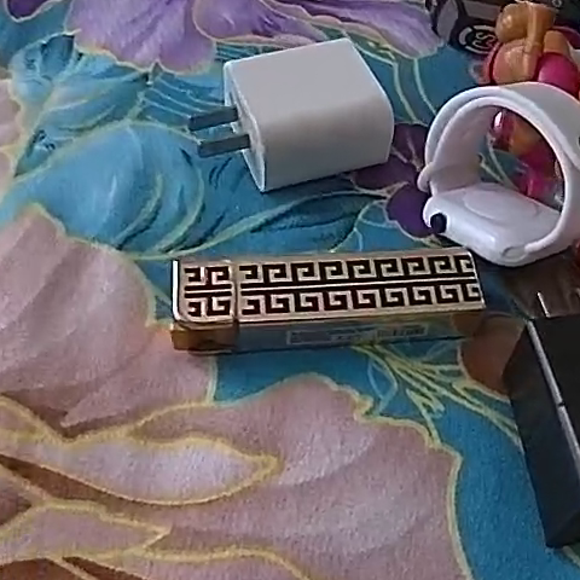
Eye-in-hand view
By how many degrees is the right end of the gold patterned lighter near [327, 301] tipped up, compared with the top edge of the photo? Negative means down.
3
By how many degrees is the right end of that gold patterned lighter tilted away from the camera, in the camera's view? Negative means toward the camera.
7
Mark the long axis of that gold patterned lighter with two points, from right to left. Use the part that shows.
[484, 292] and [170, 308]
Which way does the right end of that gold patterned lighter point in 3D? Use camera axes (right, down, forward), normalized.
[1.00, -0.05, 0.07]
